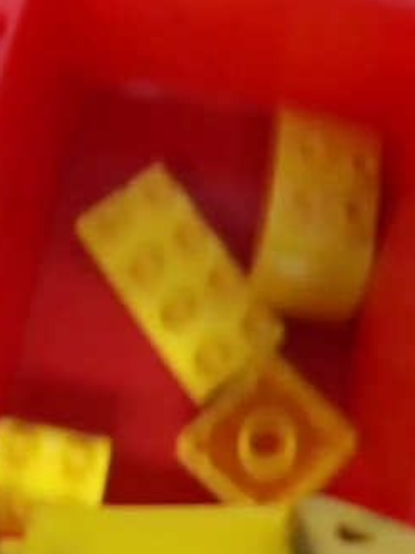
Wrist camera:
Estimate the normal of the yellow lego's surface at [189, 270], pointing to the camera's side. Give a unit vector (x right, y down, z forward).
x=-0.03, y=-0.12, z=-0.99
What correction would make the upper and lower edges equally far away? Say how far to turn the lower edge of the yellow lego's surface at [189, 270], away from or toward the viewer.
Turn it away from the viewer by 8°
